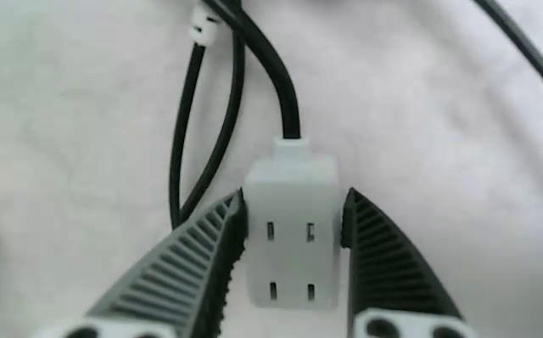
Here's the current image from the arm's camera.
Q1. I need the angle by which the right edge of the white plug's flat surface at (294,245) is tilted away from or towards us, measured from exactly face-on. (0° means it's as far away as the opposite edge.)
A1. 9 deg towards us

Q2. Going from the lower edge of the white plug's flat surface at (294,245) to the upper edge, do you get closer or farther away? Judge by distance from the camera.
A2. closer

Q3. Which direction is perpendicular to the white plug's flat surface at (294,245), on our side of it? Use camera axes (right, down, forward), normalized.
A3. [-0.18, 0.32, -0.93]

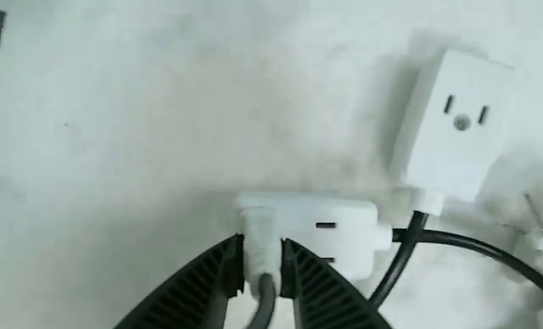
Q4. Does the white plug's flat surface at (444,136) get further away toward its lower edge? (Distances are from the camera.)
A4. no

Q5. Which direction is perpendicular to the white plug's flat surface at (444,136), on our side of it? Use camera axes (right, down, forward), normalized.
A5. [-0.01, -0.07, -1.00]

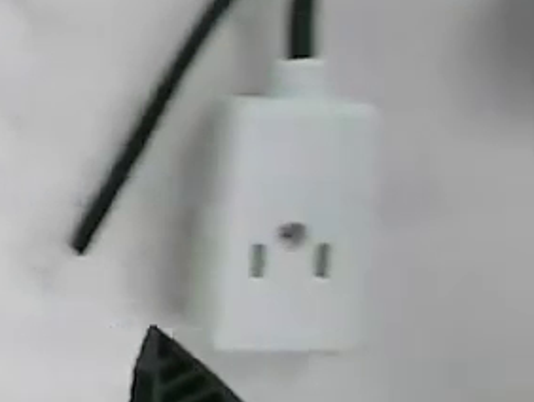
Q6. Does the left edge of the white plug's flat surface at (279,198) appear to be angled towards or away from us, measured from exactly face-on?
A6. towards us

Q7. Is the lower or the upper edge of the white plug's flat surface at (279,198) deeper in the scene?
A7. the lower edge

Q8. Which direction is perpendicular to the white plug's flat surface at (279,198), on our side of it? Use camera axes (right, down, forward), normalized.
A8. [0.32, 0.25, -0.91]

